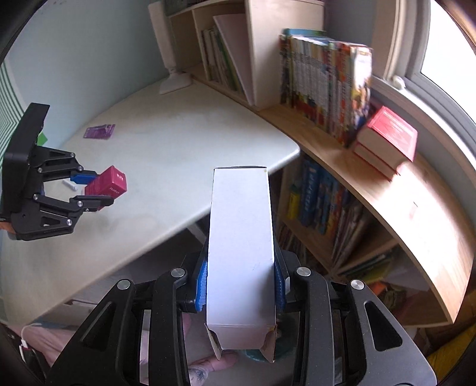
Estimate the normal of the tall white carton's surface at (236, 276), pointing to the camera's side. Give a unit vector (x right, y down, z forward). (-0.03, -0.56, -0.83)
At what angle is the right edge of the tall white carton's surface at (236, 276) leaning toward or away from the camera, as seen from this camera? toward the camera by 2°
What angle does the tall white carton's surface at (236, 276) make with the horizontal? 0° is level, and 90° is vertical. 4°
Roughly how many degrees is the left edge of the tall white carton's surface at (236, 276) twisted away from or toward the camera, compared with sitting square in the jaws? away from the camera by 1°
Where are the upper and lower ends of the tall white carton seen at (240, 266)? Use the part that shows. (238, 166) and (242, 363)
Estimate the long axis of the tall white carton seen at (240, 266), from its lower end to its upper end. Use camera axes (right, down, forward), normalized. (-0.01, -0.86, 0.51)
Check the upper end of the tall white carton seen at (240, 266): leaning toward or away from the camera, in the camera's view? away from the camera
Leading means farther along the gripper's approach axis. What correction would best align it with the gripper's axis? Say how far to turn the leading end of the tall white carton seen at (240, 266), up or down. turn it down by 45°
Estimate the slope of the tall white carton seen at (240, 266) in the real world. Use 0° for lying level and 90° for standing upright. 2°
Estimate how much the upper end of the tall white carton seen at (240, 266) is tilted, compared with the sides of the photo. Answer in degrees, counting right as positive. -1
